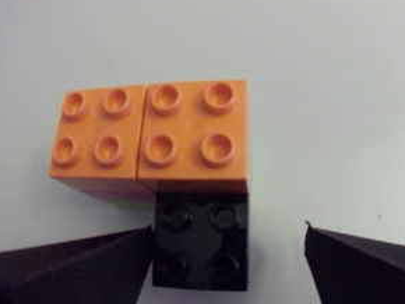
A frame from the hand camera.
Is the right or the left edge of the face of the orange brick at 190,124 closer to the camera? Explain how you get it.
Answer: Normal (right, down, forward): [-0.16, -0.28, -0.95]
Result: The right edge.
